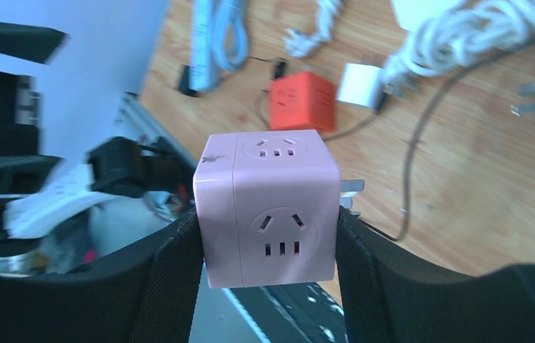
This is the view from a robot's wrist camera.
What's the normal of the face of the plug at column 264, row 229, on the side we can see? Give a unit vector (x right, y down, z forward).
x=0.02, y=0.40, z=-0.91
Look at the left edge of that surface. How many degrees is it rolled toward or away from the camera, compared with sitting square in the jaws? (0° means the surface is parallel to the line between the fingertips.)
4° toward
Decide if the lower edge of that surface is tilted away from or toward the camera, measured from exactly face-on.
Away
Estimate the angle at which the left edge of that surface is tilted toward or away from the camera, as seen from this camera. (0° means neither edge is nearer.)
1° toward
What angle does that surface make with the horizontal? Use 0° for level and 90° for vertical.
50°
